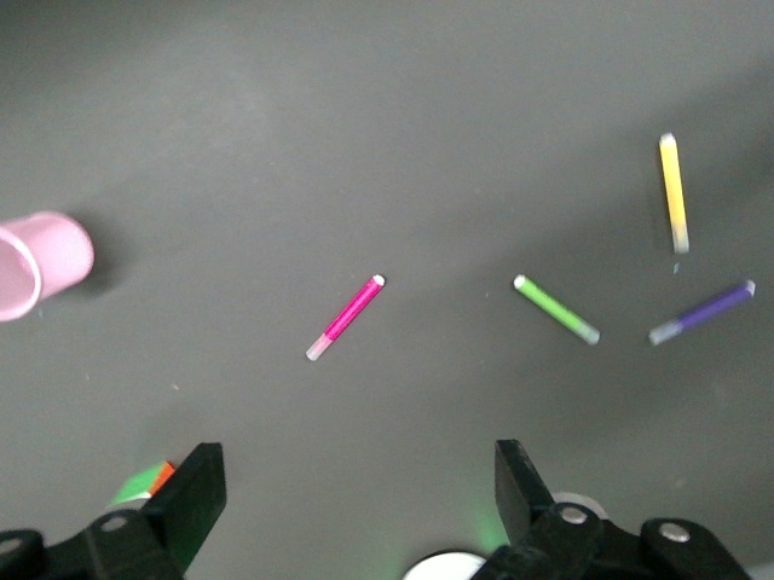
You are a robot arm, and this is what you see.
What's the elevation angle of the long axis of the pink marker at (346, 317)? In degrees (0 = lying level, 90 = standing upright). 3 deg
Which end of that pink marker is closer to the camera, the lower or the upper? the upper end
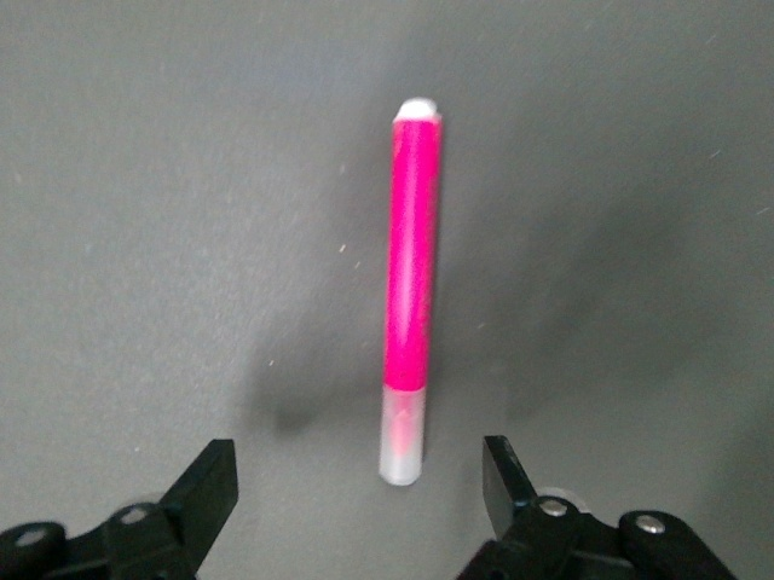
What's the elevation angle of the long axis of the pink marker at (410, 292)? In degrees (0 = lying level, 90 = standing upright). 4 deg
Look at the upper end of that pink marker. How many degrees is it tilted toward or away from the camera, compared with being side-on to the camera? 13 deg toward the camera
